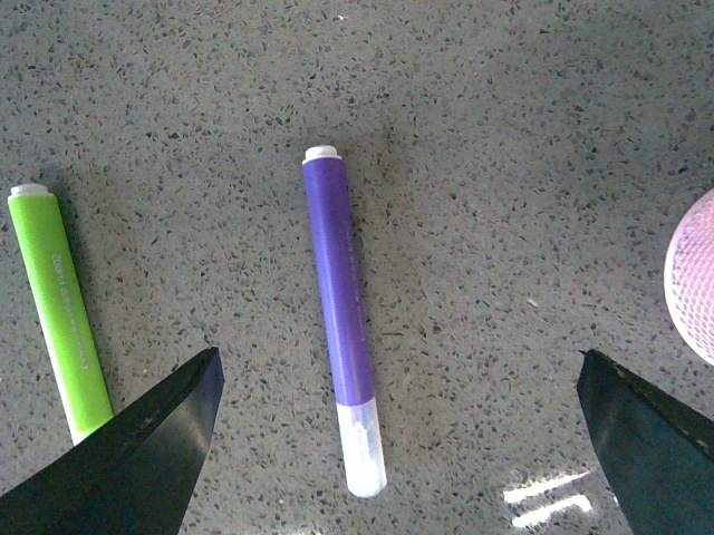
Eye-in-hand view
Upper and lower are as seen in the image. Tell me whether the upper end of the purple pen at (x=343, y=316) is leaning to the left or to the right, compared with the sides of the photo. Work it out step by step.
Ends: upper (x=319, y=146); lower (x=369, y=497)
Result: left
